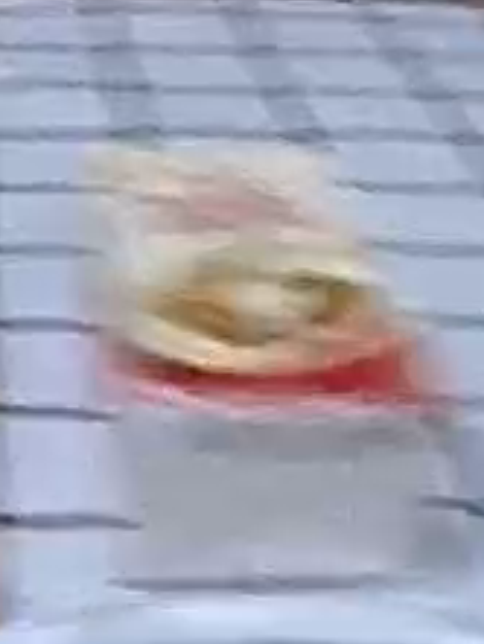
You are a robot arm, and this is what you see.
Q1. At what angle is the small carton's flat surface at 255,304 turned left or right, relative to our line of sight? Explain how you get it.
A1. Normal (right, down, forward): x=0.01, y=-0.88, z=-0.47
Result: Right by 1°

